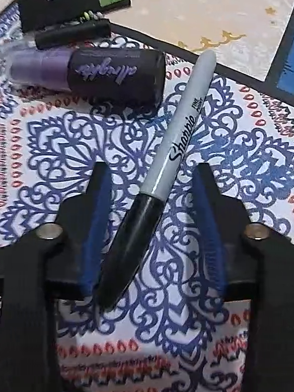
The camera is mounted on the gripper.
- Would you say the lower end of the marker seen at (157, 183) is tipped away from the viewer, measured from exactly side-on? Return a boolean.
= False
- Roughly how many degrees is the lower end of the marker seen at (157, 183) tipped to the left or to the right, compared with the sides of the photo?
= 24 degrees left
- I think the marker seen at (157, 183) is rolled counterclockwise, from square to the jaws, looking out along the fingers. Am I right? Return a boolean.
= False
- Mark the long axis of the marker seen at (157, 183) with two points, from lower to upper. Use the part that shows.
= (97, 311) and (212, 51)
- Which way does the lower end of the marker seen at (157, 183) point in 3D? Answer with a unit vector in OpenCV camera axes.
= x=-0.40, y=0.89, z=-0.21
